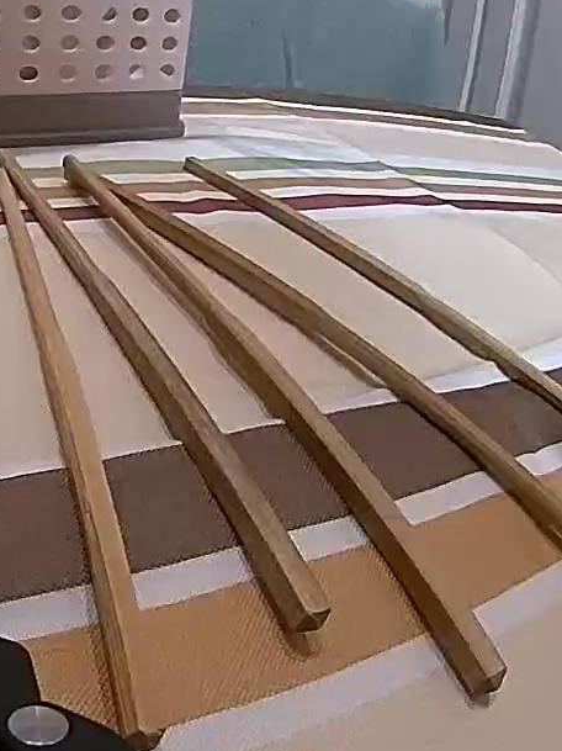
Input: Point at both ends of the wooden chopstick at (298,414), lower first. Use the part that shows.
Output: (492,692) and (67,159)
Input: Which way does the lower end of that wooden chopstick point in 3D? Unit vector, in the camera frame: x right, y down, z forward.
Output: x=0.51, y=0.57, z=-0.65
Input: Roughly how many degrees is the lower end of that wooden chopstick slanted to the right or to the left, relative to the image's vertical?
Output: to the right by 39°
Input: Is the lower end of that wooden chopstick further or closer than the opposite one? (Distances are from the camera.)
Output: closer
